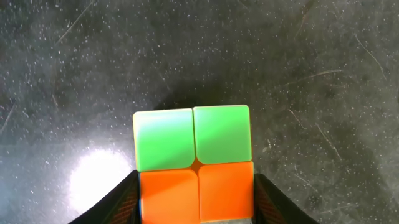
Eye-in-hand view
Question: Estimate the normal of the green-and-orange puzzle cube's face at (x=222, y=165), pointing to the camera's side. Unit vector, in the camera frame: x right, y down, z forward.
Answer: (0.09, -0.09, -0.99)

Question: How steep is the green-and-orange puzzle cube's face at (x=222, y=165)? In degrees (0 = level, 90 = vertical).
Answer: 4°

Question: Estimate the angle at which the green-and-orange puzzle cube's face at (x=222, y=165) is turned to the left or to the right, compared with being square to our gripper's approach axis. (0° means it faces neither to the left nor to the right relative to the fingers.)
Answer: 6° right

